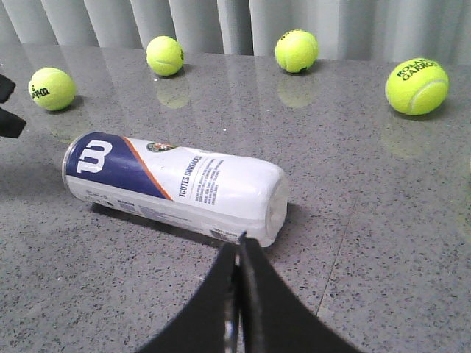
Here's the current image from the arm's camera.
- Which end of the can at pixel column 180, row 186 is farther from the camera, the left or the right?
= the left end
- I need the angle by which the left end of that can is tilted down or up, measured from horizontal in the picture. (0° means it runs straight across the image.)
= 12° up
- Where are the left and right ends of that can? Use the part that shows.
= column 63, row 160 and column 286, row 210
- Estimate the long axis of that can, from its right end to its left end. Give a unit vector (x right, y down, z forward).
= x=-0.90, y=-0.18, z=0.39
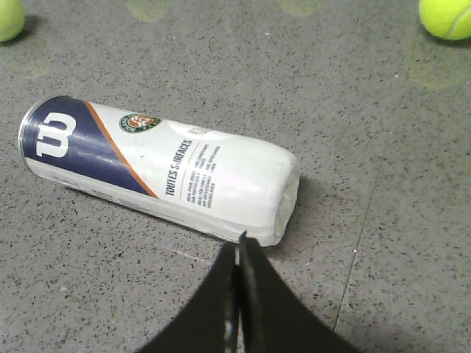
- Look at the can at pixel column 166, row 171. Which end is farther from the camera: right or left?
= the left end
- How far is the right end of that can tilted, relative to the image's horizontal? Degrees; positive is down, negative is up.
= 17
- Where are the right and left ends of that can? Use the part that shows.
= column 293, row 210 and column 20, row 125
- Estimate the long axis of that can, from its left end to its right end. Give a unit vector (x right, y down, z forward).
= x=0.91, y=0.27, z=-0.31
